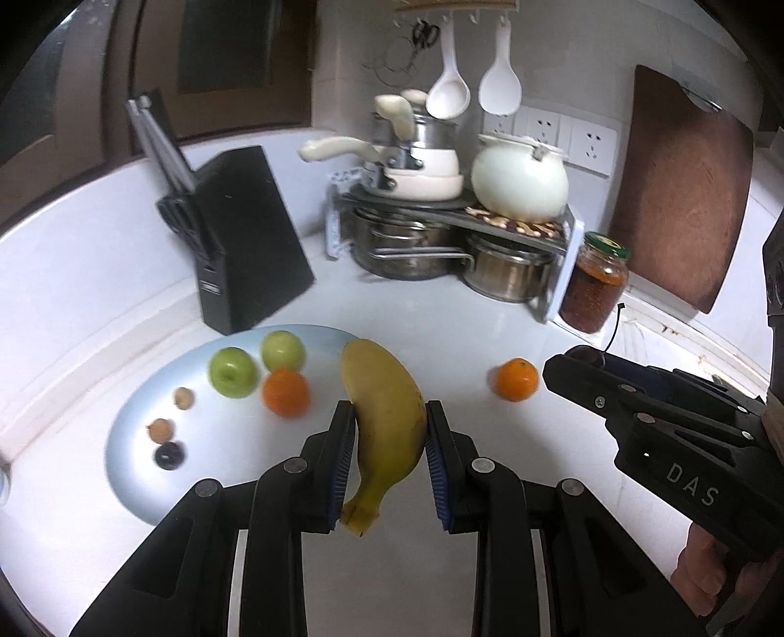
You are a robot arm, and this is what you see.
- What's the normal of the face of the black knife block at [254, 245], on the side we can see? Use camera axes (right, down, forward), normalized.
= [0.87, 0.33, -0.36]
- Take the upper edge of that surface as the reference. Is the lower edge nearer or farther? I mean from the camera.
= Farther.
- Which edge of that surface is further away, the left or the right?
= The right edge.
